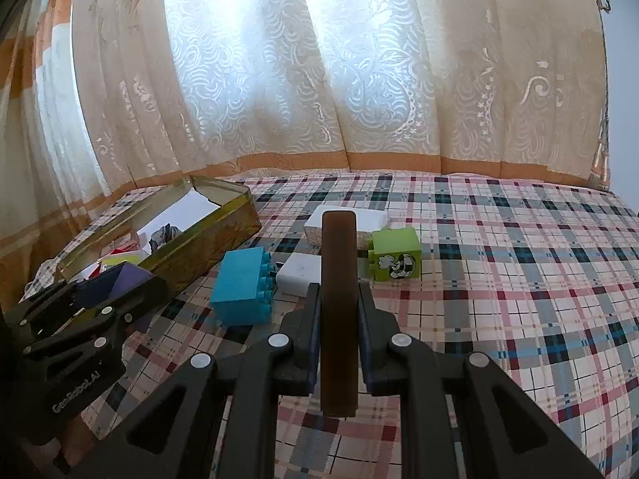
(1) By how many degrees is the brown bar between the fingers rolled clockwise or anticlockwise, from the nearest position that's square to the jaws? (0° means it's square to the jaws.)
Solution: 0°
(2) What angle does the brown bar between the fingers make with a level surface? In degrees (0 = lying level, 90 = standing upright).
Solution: 33°
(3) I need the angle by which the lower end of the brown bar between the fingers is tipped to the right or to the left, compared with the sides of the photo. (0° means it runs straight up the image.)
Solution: 0°
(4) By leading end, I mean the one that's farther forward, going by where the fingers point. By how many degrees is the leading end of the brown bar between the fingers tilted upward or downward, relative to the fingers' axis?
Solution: upward by 53°
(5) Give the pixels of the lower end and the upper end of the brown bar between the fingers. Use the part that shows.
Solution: (339,417) and (340,210)
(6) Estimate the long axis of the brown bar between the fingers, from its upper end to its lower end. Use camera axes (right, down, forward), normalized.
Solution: x=-0.03, y=0.94, z=-0.33
